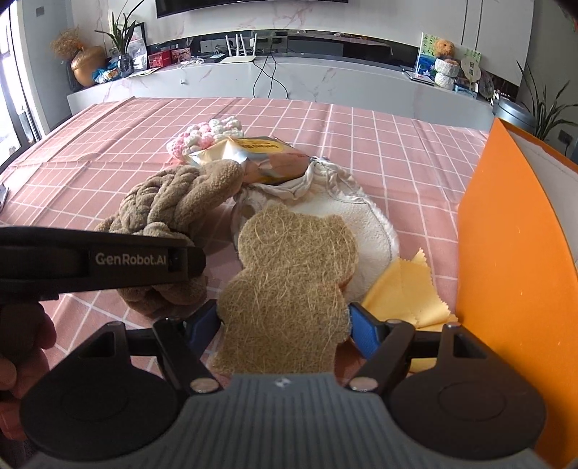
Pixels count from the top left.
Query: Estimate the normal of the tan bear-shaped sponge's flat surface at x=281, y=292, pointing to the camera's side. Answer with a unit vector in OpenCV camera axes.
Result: (0.02, -0.64, -0.77)
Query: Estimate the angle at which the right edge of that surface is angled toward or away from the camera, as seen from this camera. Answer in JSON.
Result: {"direction": "none", "degrees": 0}
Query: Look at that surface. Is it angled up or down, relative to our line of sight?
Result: Up
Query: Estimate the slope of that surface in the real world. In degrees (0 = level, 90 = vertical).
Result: 4°
